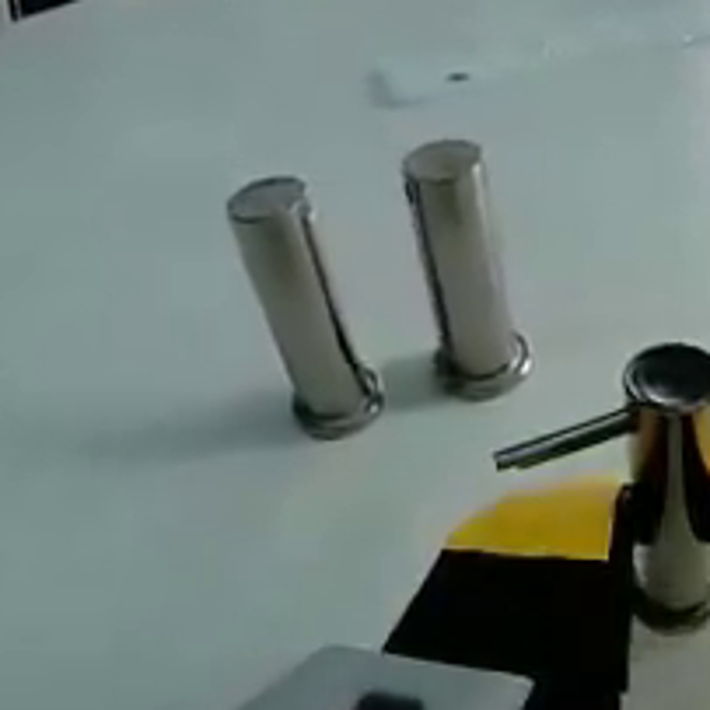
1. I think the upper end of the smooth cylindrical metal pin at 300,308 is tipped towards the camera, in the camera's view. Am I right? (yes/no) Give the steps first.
Ends: upper 258,180; lower 349,432
Axis, lower to upper (right, down, forward): x=-0.26, y=-0.75, z=-0.61
Result: Yes.
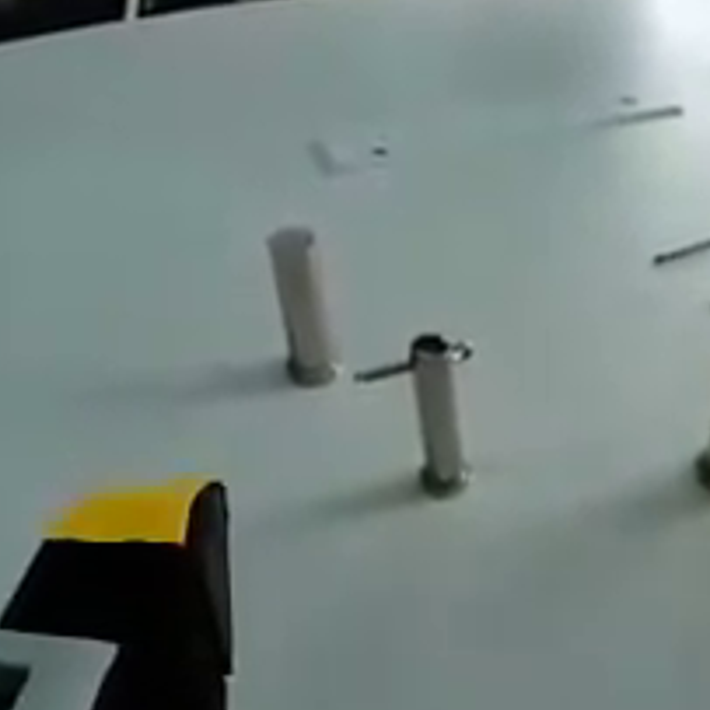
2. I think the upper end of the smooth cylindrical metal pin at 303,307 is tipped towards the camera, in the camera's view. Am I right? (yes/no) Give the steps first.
Ends: upper 290,228; lower 318,386
Axis, lower to upper (right, down, forward): x=-0.11, y=-0.80, z=-0.59
Result: Yes.
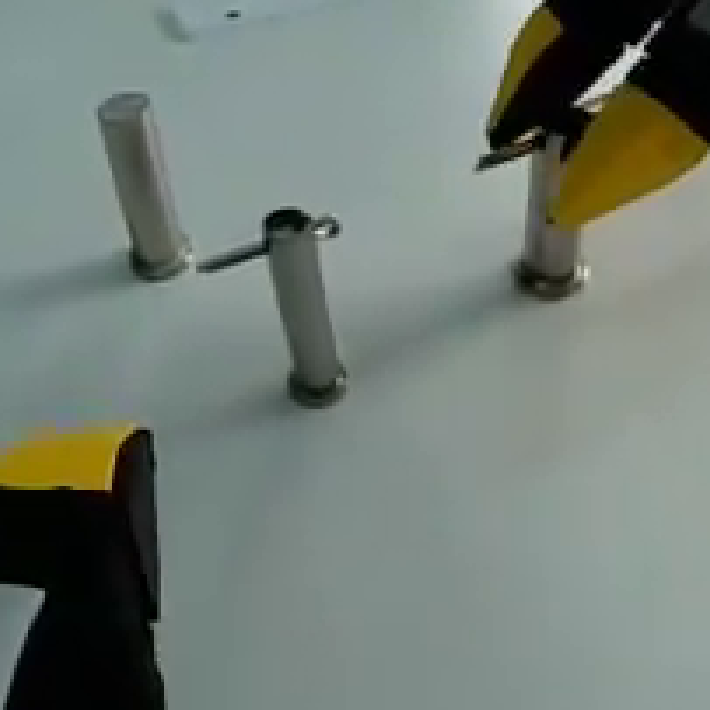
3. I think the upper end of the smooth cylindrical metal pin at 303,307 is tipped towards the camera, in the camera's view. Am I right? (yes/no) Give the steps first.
Ends: upper 286,209; lower 323,405
Axis, lower to upper (right, down, forward): x=-0.09, y=-0.67, z=-0.74
Result: Yes.
